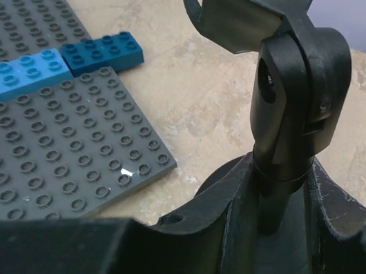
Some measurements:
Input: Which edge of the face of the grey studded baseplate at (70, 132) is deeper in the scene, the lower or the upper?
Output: Upper.
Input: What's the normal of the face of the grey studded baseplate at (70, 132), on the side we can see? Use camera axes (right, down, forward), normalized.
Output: [-0.08, -0.51, -0.86]
